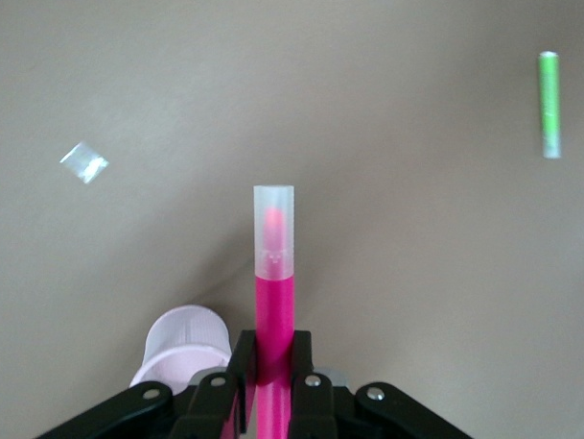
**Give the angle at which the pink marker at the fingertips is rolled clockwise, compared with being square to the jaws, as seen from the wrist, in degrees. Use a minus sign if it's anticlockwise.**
2

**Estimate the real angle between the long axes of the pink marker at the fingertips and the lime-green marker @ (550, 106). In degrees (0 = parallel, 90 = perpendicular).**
11°

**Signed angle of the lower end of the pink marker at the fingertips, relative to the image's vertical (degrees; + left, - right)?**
0

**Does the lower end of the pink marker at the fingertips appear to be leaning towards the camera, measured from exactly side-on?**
No

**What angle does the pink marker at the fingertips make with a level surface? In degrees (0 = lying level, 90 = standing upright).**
1°

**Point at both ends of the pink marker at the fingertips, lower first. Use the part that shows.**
(275, 438) and (275, 186)

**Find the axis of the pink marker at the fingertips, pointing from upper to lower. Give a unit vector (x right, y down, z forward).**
(-0.01, 0.99, 0.12)

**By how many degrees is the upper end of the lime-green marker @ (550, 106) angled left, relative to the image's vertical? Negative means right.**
3

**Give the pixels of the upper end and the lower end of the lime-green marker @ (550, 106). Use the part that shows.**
(547, 50) and (552, 158)

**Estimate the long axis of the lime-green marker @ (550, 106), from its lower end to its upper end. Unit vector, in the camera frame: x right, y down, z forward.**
(-0.16, -0.97, -0.18)

